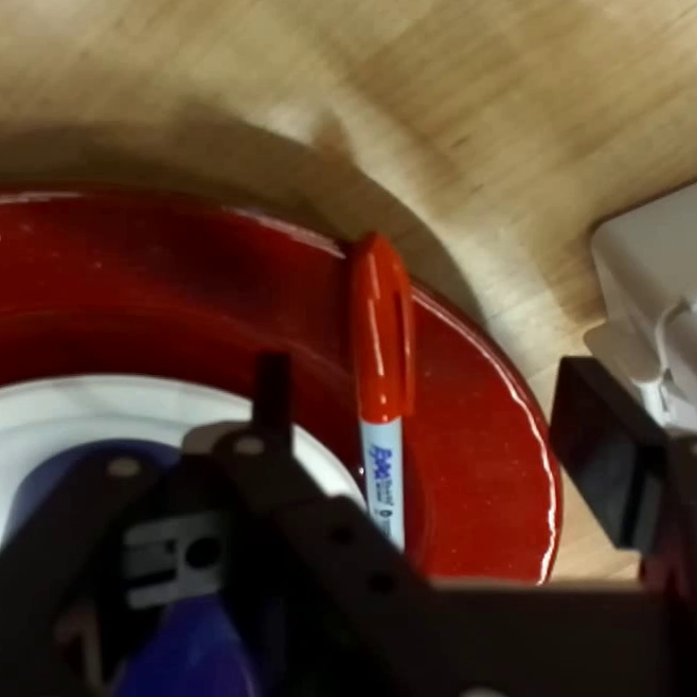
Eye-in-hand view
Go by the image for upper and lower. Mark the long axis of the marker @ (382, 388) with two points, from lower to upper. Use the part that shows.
(383, 549) and (380, 233)

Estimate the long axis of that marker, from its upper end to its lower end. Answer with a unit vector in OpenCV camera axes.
(0.03, 0.78, 0.62)

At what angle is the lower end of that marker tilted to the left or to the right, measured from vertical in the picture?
1° right

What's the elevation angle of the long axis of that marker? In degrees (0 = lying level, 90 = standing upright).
0°

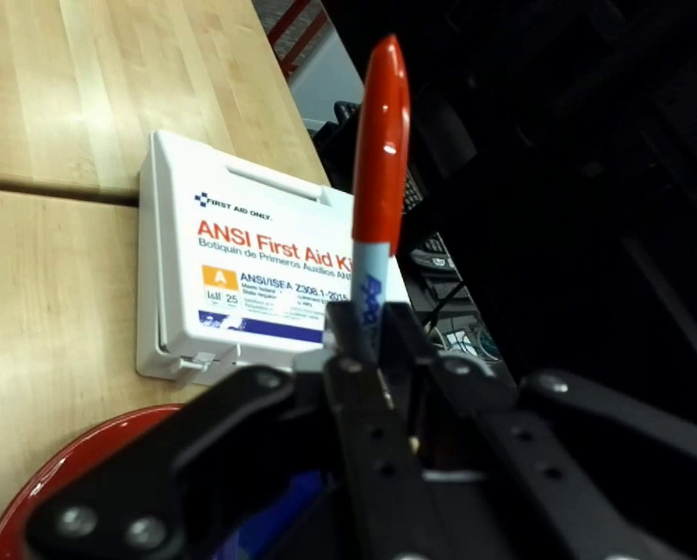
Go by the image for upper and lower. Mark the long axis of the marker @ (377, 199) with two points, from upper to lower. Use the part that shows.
(394, 35) and (363, 349)

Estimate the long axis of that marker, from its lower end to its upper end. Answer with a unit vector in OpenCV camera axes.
(0.09, -0.99, -0.10)

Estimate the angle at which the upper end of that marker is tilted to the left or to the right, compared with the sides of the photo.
6° right

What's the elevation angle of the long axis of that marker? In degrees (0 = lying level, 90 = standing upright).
38°

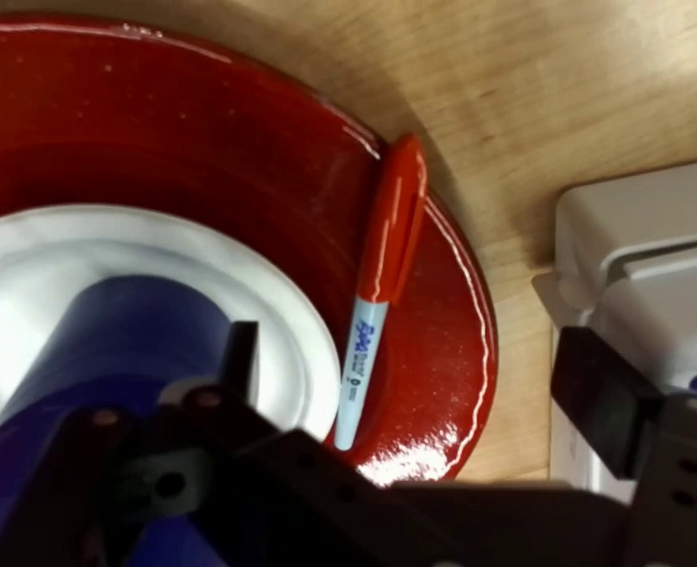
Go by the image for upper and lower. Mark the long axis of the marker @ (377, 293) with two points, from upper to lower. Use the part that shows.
(417, 135) and (337, 449)

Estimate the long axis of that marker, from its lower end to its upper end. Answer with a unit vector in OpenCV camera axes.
(0.16, -0.75, -0.64)

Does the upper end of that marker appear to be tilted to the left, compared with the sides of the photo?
nope

